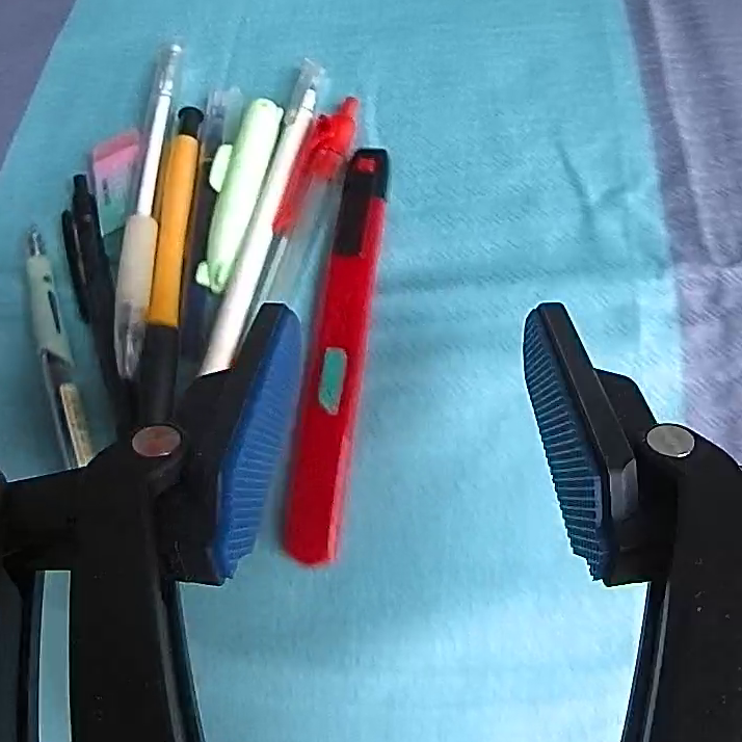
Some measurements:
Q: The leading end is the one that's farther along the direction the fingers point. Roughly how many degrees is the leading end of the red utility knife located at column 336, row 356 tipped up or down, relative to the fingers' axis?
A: up by 46 deg
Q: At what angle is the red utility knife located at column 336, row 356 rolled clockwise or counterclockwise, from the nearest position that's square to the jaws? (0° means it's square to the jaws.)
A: clockwise by 8 deg
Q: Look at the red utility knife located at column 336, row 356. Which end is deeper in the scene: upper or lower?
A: upper
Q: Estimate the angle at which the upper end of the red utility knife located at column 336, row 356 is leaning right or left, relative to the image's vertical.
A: right by 8 deg
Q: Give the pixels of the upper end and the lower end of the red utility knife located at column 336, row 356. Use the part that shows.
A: column 369, row 147 and column 308, row 564
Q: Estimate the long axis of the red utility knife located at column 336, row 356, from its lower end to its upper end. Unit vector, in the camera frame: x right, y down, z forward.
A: (0.13, -0.98, 0.17)
